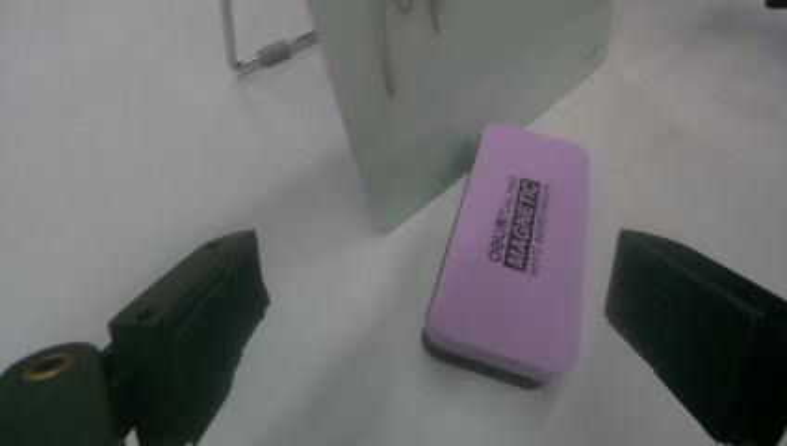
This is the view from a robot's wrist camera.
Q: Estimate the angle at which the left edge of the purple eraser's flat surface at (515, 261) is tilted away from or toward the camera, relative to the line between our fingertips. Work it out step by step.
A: Normal (right, down, forward): [0.07, -0.58, -0.81]
Line between the fingertips: [1.00, 0.01, 0.00]
Result: 4 degrees toward
